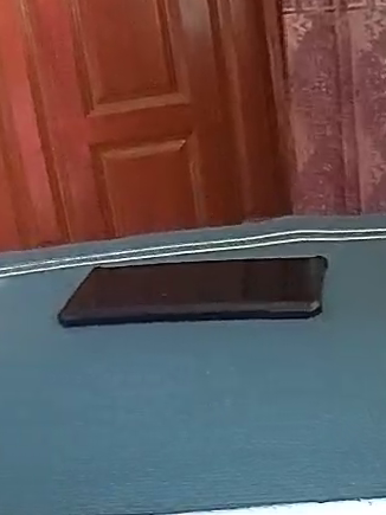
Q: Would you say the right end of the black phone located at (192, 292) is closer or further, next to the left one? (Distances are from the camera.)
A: Closer.
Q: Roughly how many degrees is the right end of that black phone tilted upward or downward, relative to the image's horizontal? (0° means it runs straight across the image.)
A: 3 degrees upward.
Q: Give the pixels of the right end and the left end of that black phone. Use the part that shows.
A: (328, 286) and (55, 301)
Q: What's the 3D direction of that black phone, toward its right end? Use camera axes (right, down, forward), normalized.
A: x=0.97, y=-0.06, z=-0.23
